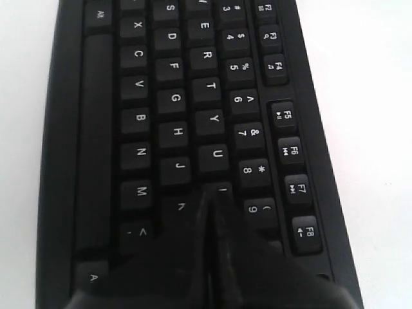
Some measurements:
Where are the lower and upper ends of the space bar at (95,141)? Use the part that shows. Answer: (92,249) and (97,33)
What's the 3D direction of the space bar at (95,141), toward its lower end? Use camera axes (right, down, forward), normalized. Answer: [0.09, 0.95, -0.29]
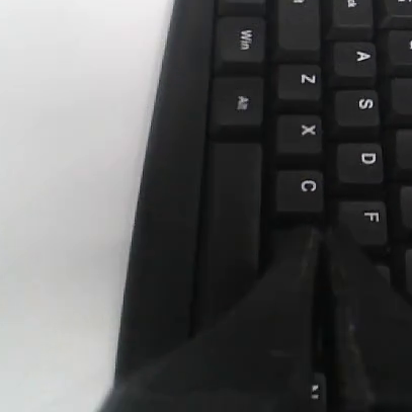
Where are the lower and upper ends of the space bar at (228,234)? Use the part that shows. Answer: (217,333) and (238,142)
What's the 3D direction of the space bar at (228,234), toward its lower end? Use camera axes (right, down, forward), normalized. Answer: [-0.11, 0.97, -0.23]
